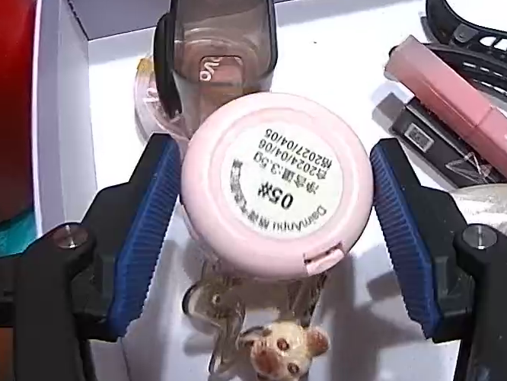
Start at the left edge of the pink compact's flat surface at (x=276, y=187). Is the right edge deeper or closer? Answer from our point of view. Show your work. Normal (right, down, forward): [0.13, -0.26, -0.96]
Result: deeper
